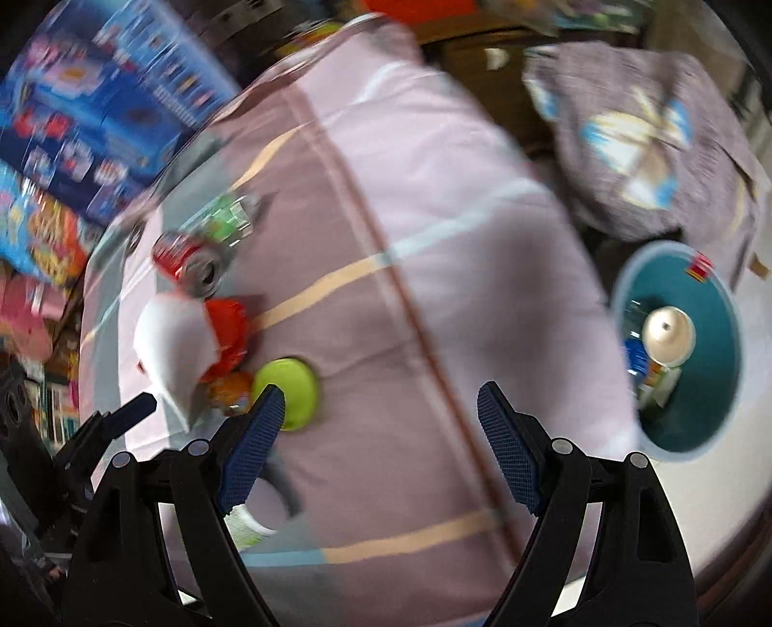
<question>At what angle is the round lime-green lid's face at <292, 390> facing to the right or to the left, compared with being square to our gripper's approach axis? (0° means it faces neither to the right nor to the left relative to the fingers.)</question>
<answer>20 degrees left</answer>
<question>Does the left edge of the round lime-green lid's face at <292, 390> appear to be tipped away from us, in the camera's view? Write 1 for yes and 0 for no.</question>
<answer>1</answer>
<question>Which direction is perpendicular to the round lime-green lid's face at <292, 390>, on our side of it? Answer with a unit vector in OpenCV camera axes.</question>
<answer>x=-0.28, y=-0.27, z=-0.92</answer>
